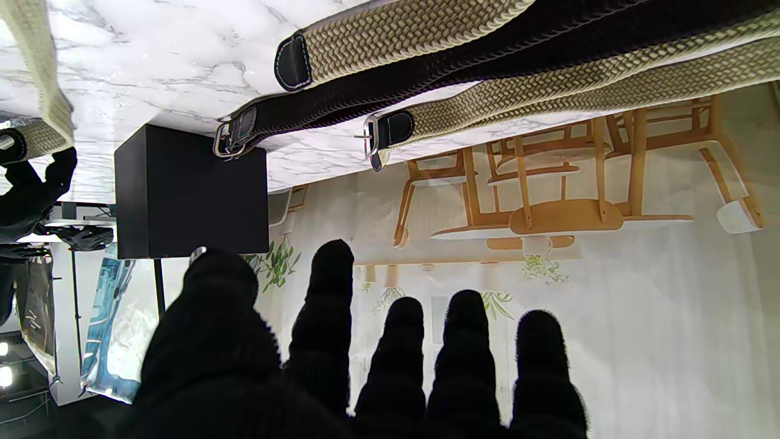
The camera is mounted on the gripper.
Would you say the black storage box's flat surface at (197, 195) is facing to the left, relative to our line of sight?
No
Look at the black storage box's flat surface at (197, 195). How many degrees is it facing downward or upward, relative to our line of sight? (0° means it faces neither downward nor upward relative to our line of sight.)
Upward by 6°
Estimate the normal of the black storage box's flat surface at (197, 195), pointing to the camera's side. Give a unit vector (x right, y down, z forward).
(0.78, -0.04, -0.62)
